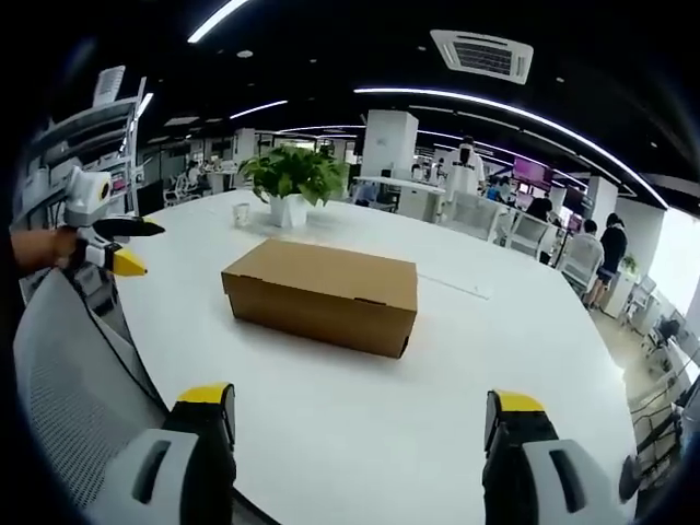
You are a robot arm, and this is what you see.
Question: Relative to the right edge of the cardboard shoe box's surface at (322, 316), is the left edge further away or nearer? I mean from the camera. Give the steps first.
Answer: Normal (right, down, forward): [-0.24, 0.43, -0.87]
Result: Further away

